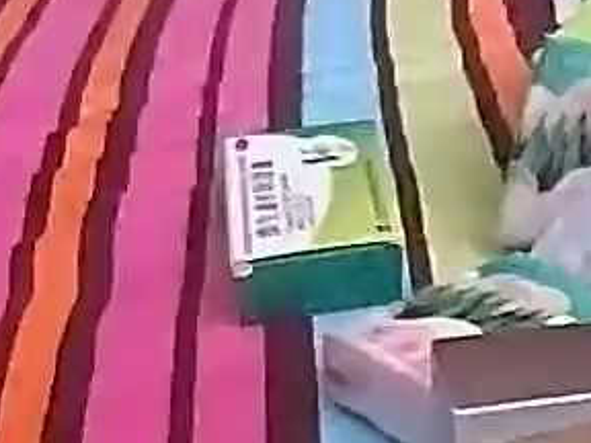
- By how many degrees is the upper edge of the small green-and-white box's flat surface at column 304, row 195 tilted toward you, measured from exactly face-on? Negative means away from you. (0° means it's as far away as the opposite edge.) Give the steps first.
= Normal (right, down, forward): [-0.08, -0.85, -0.52]
Result: -60
